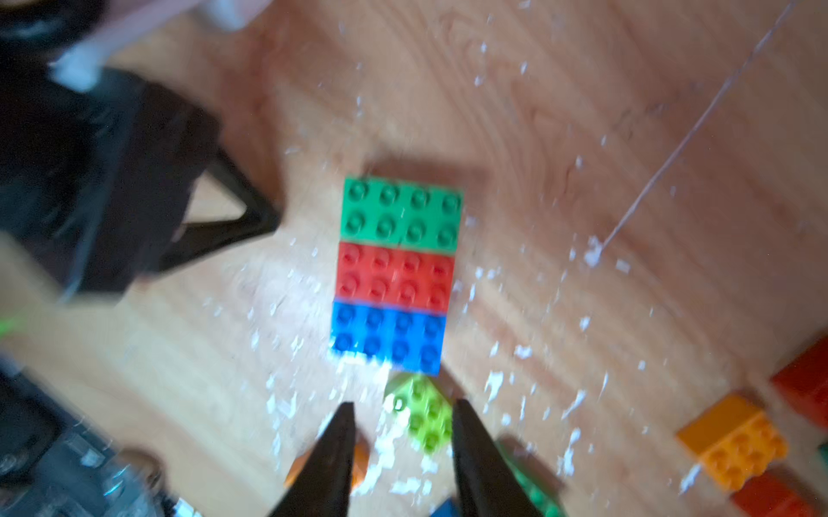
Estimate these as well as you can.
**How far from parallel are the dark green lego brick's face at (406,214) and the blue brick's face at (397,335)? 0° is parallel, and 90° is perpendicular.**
5 degrees.

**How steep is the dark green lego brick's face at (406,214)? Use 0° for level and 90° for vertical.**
1 degree.

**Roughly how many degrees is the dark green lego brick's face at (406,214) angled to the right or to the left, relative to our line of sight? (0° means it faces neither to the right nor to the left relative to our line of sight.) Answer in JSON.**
{"direction": "left", "degrees": 2}

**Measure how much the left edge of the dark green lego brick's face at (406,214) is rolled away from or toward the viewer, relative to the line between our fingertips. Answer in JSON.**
{"direction": "away", "degrees": 2}

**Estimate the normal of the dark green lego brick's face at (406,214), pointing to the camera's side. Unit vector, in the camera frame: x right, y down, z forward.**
x=-0.02, y=0.16, z=-0.99

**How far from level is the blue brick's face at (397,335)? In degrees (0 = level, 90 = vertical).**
4 degrees.

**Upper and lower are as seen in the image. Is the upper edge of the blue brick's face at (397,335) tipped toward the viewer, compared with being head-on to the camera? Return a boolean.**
True

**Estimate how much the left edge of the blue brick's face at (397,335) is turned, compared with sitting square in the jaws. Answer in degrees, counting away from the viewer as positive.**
-1

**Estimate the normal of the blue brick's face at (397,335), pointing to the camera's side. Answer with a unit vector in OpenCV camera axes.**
x=0.03, y=0.10, z=-0.99

